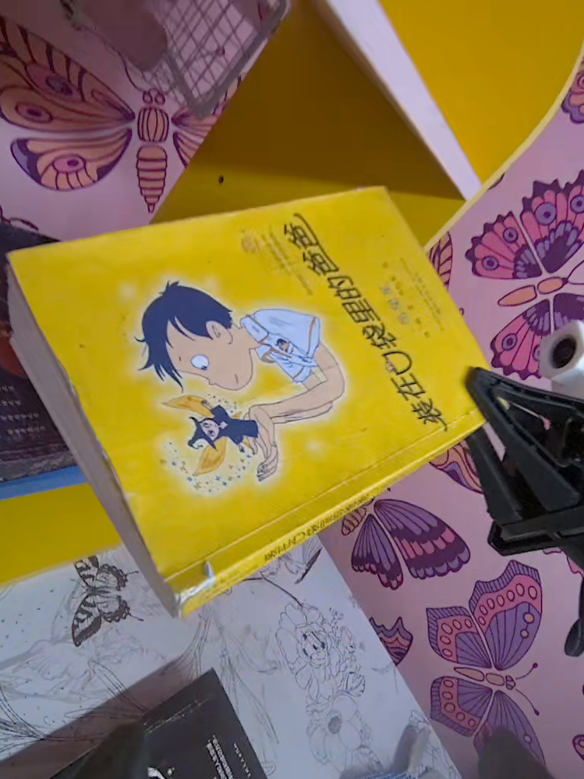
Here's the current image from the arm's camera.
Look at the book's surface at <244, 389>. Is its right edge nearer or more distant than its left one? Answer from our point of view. more distant
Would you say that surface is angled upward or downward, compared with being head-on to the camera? up
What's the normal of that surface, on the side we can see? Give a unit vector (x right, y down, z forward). (0.45, -0.45, -0.77)
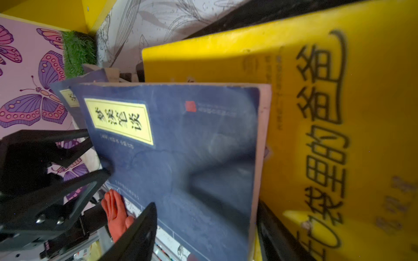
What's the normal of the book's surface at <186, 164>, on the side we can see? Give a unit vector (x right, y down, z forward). (-0.53, 0.32, -0.79)
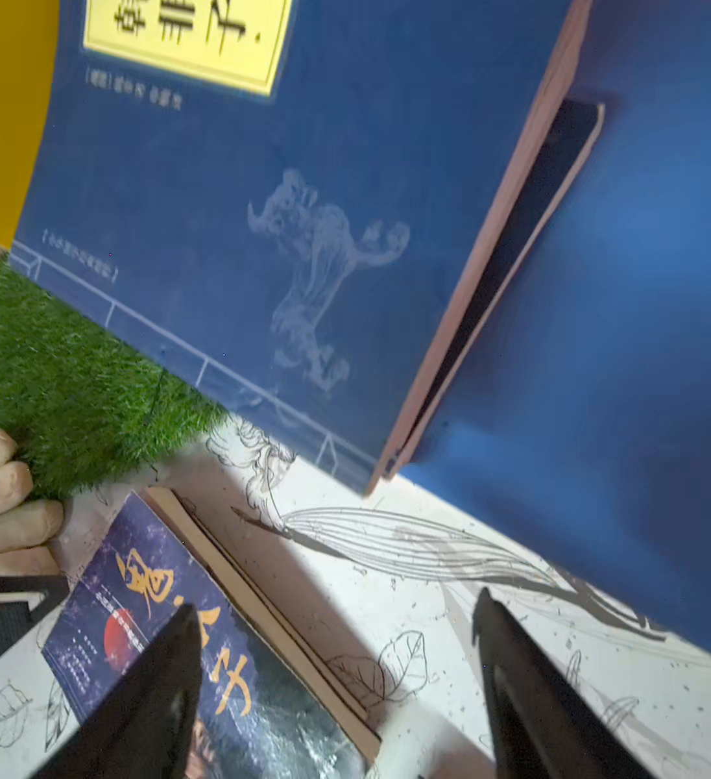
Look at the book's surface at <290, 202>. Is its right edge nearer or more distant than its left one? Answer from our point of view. nearer
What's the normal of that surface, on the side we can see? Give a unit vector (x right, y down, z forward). (-0.37, -0.02, -0.93)
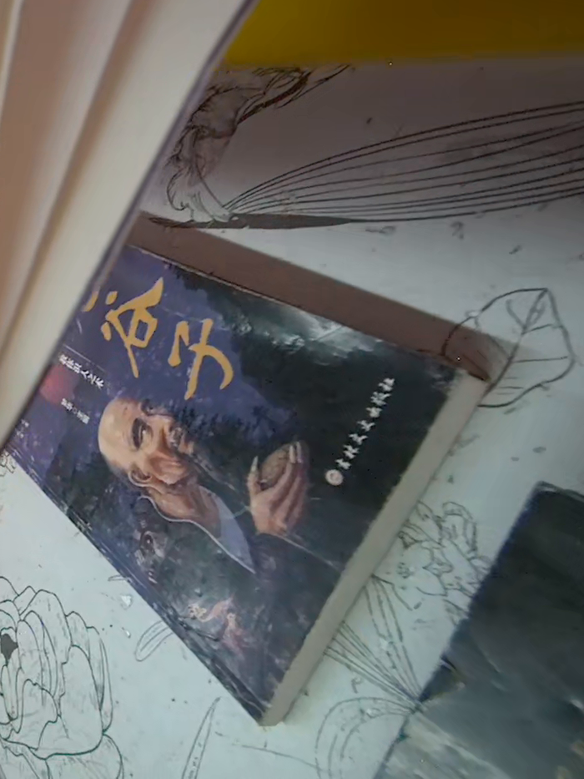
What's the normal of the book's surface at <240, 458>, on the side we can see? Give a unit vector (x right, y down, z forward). (-0.46, -0.10, -0.88)
